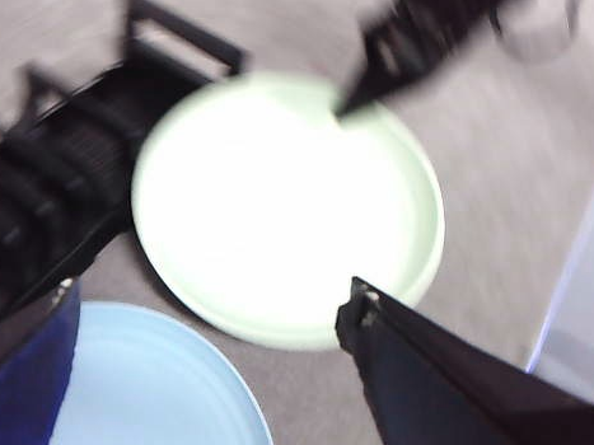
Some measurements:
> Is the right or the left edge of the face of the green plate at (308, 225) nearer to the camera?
The left edge.
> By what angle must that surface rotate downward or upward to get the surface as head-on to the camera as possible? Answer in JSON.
{"turn": "down", "degrees": 33}
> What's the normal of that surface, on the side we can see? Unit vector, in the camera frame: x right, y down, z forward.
[0.15, -0.54, -0.83]
